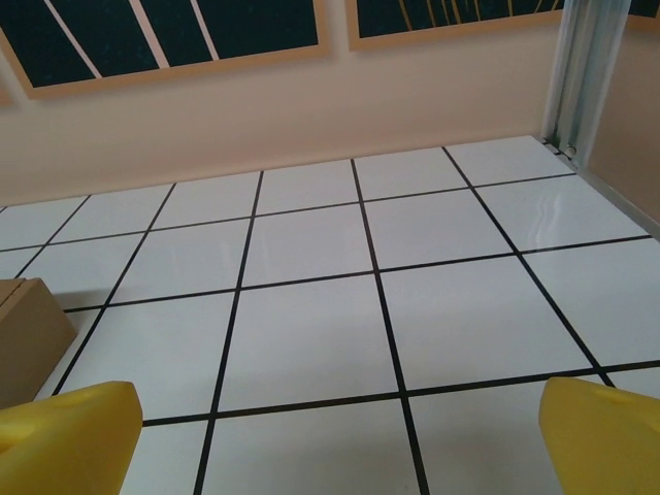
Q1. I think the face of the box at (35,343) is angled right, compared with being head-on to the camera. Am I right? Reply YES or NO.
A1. YES

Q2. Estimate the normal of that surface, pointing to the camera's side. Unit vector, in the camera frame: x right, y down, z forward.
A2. [0.99, -0.07, -0.10]

